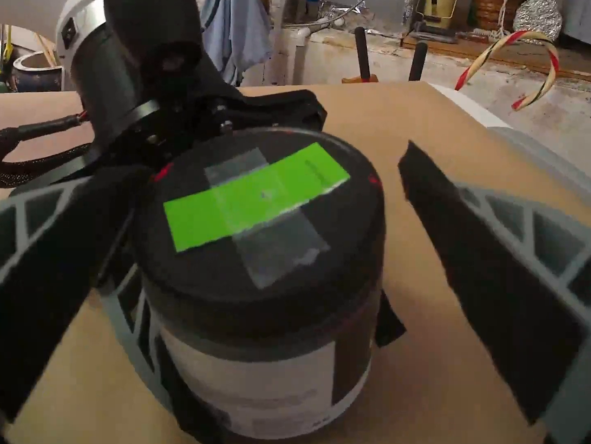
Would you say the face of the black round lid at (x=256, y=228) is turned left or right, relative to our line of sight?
Left
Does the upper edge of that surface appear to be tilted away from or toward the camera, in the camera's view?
Away from the camera
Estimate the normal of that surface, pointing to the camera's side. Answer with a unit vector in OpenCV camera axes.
x=-0.11, y=-0.61, z=-0.79
